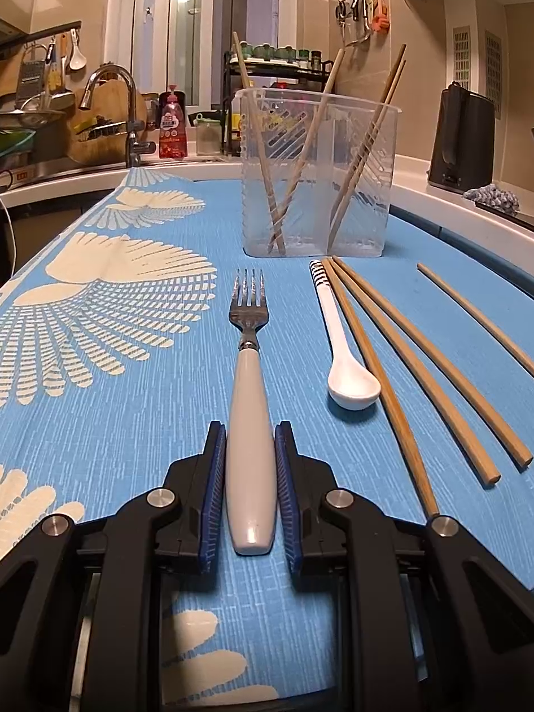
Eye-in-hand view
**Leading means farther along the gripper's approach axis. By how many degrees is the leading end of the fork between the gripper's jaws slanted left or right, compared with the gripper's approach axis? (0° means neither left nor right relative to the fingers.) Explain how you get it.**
Ends: upper (248,269); lower (252,556)
Axis, lower to upper (right, down, forward): (-0.05, -0.53, 0.85)
Fingers: (-0.05, -0.29, 0.95)
Result: 0°

